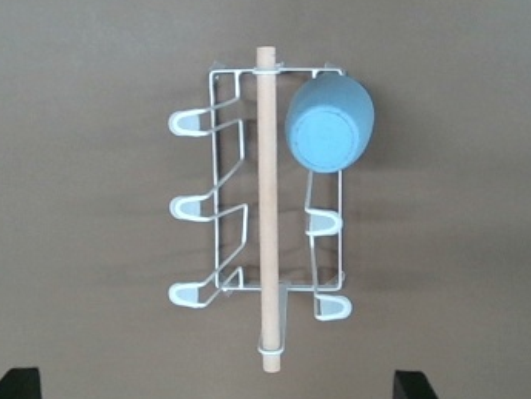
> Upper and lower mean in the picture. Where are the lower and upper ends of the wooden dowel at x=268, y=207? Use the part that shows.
x=271, y=372 and x=265, y=46
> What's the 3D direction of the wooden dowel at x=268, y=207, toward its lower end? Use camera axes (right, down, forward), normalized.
(0.02, 0.98, 0.20)
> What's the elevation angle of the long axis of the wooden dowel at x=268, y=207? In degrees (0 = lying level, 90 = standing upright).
0 degrees
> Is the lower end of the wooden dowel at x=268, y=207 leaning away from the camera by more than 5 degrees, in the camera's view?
Yes
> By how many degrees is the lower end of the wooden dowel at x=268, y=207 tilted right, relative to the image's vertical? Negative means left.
1
